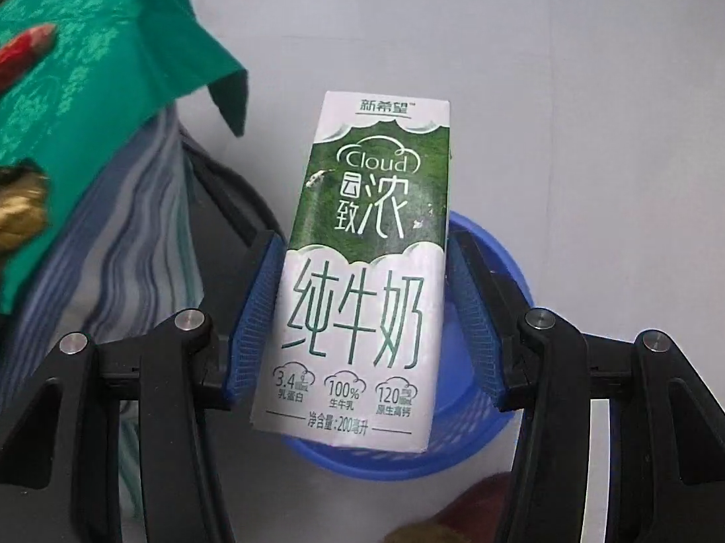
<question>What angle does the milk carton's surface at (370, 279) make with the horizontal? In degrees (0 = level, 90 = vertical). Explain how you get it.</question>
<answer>Normal (right, down, forward): (-0.03, -0.32, -0.95)
Up: (-0.18, -0.26, -0.95)
Result: 9 degrees</answer>
